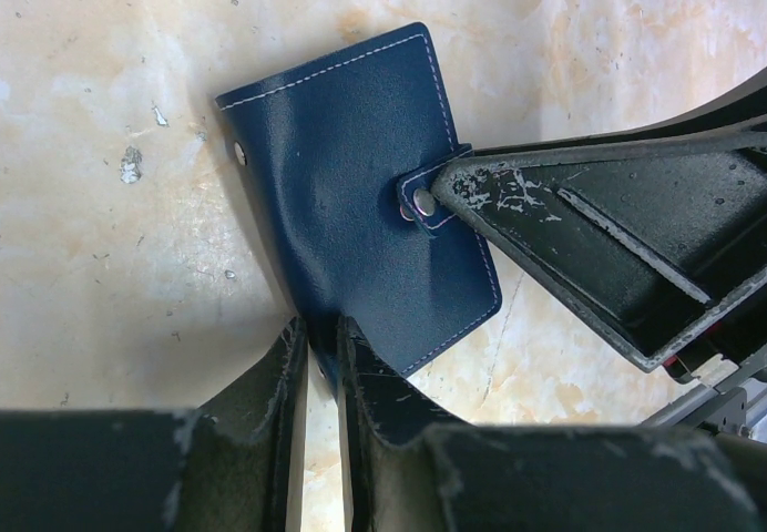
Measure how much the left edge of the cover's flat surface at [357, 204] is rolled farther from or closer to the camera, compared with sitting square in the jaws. closer to the camera by 27 deg
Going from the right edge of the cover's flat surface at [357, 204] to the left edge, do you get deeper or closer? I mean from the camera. closer
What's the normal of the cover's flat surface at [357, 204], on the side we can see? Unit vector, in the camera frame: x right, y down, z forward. [0.56, 0.13, -0.82]
